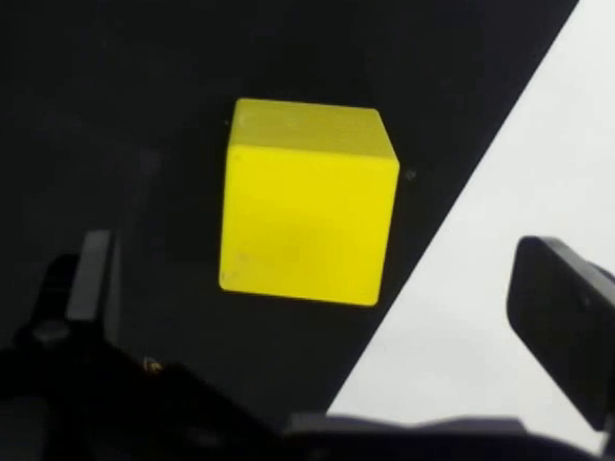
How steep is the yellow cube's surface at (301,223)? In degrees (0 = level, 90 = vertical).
2°
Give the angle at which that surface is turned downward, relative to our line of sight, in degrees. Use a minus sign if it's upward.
27
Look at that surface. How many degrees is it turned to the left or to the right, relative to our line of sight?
left by 1°
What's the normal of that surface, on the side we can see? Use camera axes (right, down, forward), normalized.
(-0.01, 0.46, -0.89)
